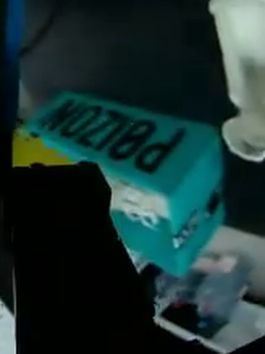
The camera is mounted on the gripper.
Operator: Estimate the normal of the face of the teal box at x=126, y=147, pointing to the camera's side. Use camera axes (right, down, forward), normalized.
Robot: x=-0.21, y=-0.65, z=-0.73
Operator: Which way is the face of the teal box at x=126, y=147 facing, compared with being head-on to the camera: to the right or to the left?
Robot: left
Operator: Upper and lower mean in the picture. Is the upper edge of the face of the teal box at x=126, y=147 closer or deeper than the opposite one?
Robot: deeper
